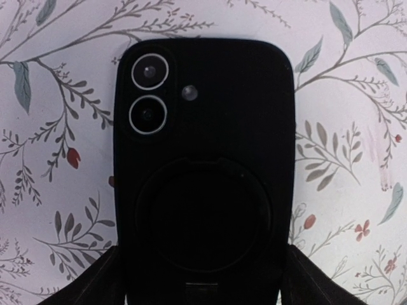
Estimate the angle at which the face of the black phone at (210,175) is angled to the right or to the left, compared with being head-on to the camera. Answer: to the right by 3°
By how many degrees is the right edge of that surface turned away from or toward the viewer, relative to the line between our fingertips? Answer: away from the viewer by 1°
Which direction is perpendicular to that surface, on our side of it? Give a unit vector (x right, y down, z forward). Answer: x=0.01, y=0.01, z=-1.00
